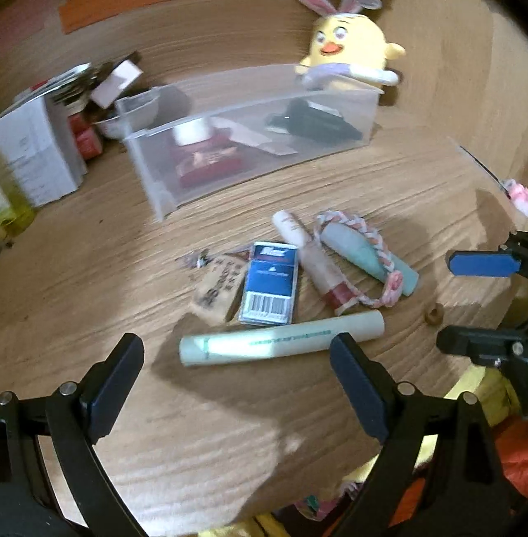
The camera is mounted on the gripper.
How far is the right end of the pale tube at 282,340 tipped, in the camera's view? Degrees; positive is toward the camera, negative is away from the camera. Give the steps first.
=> Ends: right 383,317; left 179,354
Axis, left to right (right, down, forward): (0.99, -0.16, 0.07)
Result: -6
